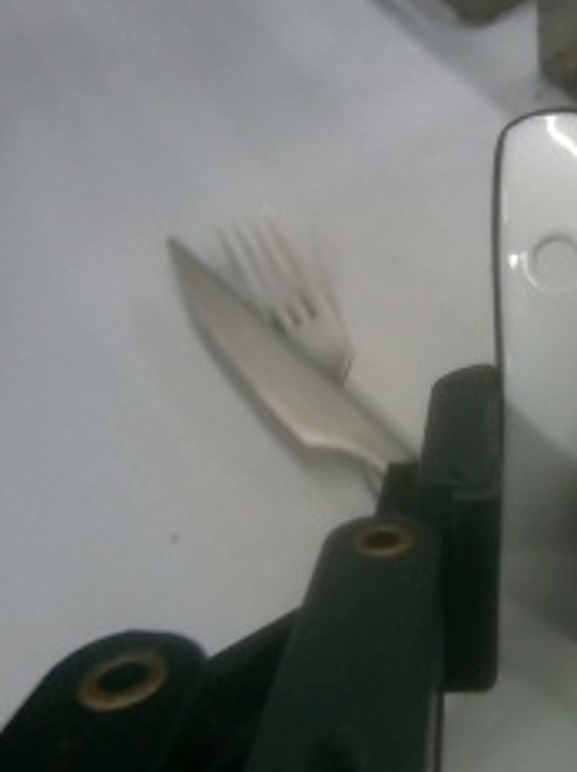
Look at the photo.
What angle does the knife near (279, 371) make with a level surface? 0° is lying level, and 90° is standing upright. 4 degrees
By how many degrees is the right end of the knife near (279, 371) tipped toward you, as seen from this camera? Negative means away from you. 40
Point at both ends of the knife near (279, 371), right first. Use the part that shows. (394, 478) and (154, 255)
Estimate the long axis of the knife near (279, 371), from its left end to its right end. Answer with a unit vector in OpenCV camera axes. x=0.57, y=0.55, z=-0.60
